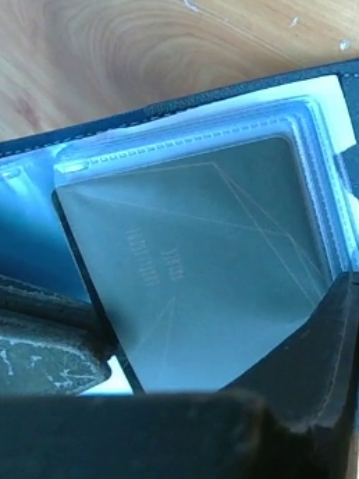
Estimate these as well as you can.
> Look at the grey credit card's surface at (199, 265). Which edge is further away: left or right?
the left edge
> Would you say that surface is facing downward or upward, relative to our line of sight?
downward
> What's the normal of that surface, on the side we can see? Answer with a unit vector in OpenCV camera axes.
[-0.29, 0.36, -0.88]
